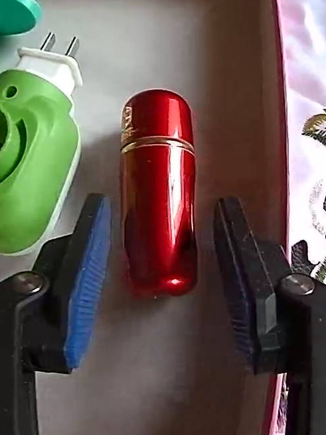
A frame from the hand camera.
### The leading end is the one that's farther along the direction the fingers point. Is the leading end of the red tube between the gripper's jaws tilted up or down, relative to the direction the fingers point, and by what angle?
49° up

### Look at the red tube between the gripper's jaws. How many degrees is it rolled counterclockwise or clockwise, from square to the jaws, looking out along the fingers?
4° counterclockwise

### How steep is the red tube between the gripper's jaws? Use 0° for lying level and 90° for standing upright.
7°

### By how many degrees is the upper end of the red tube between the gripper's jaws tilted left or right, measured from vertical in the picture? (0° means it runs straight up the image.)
3° left

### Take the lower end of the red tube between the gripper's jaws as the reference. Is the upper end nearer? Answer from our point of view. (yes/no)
no

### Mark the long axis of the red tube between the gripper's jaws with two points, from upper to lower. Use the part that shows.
[153, 89] and [164, 296]

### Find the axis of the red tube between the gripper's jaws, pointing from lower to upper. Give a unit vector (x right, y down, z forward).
[-0.05, -0.98, 0.17]

